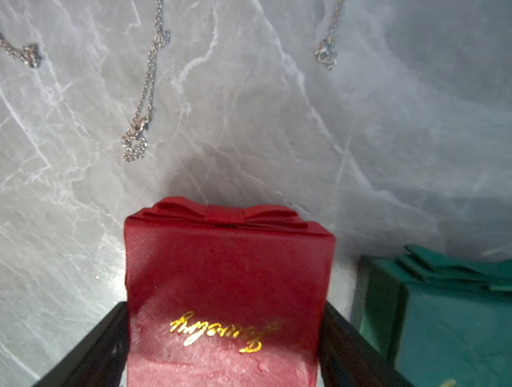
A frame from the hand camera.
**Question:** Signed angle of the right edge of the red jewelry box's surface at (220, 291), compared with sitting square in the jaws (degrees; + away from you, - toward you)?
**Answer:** -2

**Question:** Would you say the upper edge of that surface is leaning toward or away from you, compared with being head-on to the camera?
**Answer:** Toward me

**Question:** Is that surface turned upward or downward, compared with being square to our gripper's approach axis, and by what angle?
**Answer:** 17° upward

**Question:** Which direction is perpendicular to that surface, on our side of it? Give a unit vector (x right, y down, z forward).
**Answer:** x=0.11, y=0.18, z=-0.98

